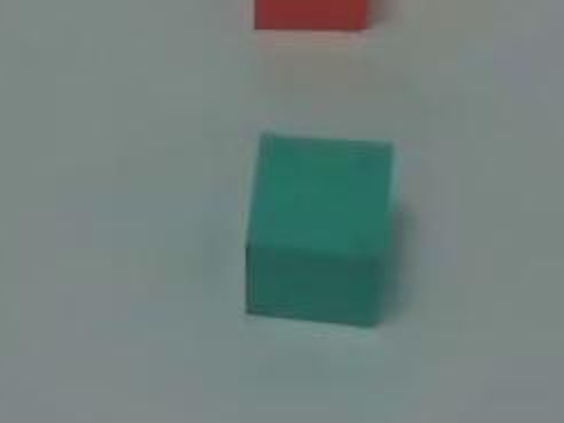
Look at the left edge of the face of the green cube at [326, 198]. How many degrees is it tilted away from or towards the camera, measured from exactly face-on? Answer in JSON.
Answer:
{"direction": "towards", "degrees": 4}
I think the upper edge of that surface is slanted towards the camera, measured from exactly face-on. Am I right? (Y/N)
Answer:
N
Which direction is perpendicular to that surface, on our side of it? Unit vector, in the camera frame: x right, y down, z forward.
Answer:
x=0.03, y=-0.56, z=-0.83
